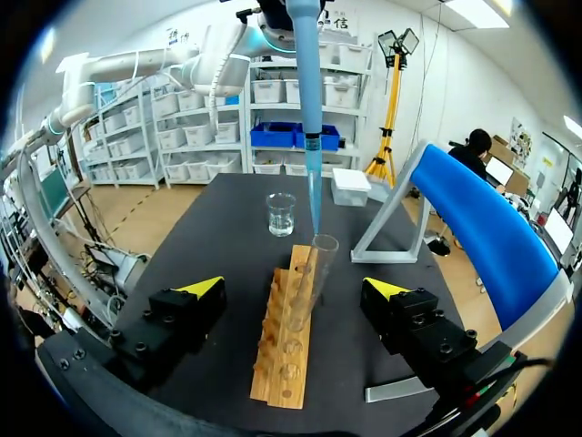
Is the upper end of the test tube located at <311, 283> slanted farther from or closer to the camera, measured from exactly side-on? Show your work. Ends: upper <329, 235>; lower <292, 331>
Axis, lower to upper (right, down, forward): (0.17, -0.84, -0.51)
Result: Closer.
